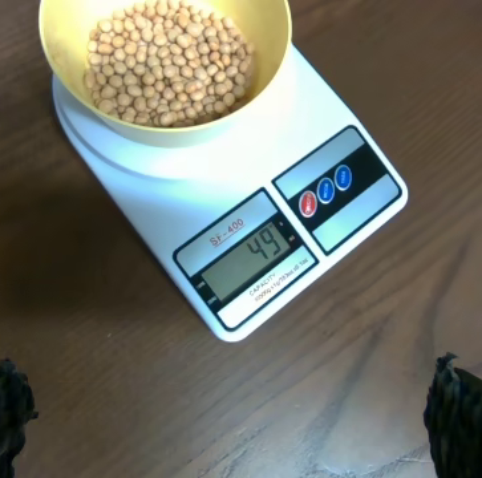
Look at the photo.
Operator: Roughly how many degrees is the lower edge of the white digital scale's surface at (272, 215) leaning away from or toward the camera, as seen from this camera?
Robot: Toward the camera by 13°
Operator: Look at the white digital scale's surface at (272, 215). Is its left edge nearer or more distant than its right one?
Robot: Nearer
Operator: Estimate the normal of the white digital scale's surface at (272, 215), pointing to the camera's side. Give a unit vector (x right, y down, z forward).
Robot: (0.22, -0.16, -0.96)
